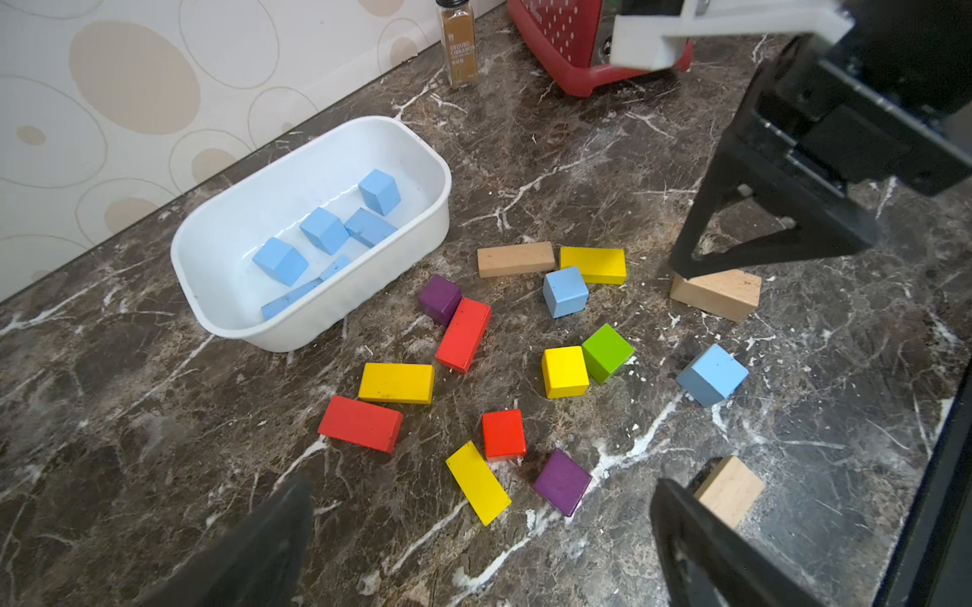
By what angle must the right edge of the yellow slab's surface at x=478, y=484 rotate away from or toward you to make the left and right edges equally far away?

Turn it away from me by 4 degrees.

